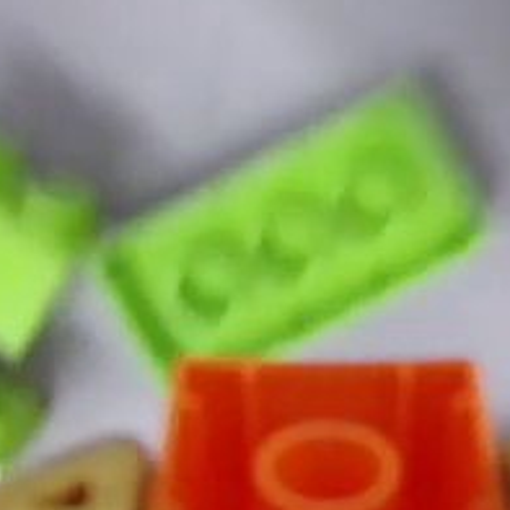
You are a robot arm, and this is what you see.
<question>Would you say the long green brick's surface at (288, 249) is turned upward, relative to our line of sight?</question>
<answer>no</answer>
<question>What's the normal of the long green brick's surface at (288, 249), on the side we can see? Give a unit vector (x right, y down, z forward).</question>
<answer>(-0.09, 0.20, -0.98)</answer>
